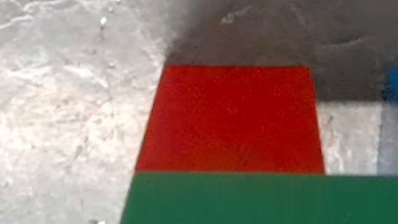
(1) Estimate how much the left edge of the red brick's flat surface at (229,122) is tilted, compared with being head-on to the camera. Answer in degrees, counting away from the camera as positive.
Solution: 0
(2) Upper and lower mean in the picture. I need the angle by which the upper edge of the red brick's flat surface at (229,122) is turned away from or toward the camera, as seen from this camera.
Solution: Away by 56 deg.
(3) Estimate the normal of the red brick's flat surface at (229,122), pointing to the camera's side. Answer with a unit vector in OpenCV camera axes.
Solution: x=-0.03, y=-0.84, z=-0.54
